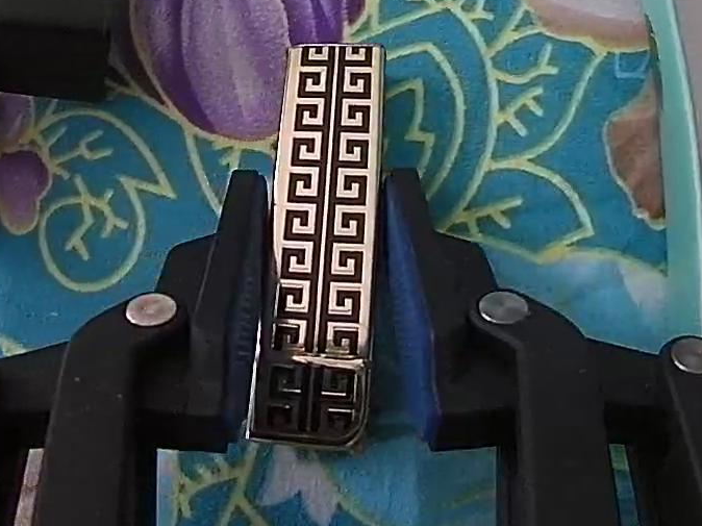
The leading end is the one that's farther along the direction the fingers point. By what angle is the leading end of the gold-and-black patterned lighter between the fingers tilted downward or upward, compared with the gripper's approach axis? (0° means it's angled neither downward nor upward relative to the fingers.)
44 deg upward.
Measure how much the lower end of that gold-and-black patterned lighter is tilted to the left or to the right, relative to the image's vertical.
5 deg to the left.
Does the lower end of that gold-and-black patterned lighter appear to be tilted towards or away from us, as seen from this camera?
Towards us.
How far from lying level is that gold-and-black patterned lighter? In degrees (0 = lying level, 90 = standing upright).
2 deg.
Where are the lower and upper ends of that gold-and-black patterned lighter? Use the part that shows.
(307, 447) and (342, 43)
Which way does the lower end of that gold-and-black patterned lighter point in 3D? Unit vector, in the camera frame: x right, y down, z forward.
x=-0.07, y=0.98, z=-0.18
